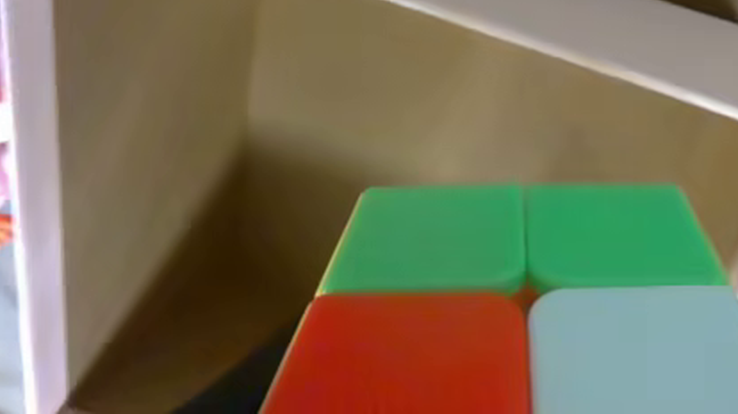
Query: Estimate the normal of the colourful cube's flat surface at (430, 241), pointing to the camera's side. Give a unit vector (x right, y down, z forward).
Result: (-0.11, -0.80, -0.59)
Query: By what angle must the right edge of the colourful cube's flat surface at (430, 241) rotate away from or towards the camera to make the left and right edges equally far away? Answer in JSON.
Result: {"turn": "away", "degrees": 5}
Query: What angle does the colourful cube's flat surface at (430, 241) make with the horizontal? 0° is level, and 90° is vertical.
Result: 83°
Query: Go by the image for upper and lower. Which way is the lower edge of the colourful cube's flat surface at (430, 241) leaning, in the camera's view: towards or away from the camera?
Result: towards
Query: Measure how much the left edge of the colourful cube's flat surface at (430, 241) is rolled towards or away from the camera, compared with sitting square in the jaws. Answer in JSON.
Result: {"direction": "towards", "degrees": 2}
